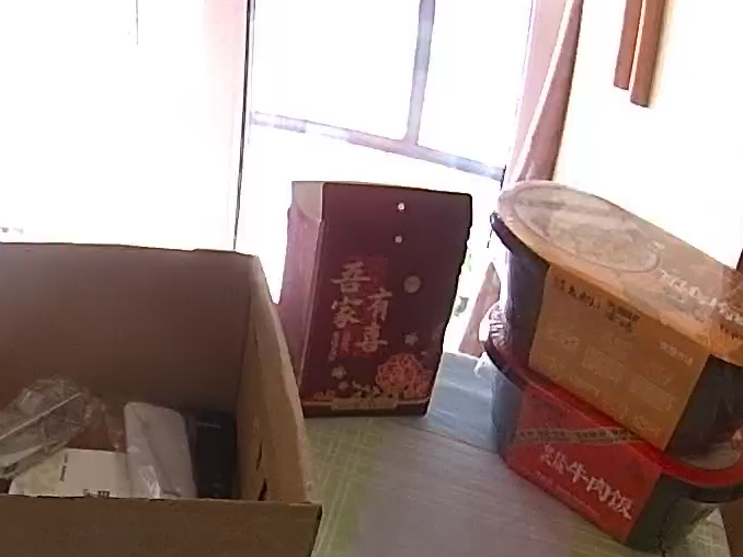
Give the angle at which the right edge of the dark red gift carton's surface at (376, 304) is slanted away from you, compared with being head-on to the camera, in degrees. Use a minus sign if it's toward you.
23
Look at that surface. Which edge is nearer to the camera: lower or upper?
the upper edge
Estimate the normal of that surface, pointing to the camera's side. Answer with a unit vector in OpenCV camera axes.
(0.35, 0.46, -0.82)
